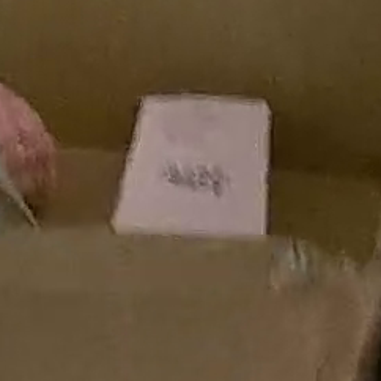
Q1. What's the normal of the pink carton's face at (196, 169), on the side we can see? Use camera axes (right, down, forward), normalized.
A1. [-0.02, -0.87, -0.50]

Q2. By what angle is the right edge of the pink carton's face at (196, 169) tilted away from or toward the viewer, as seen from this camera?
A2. 2° toward the viewer

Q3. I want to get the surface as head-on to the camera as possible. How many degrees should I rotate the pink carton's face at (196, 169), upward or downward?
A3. turn it 61° downward

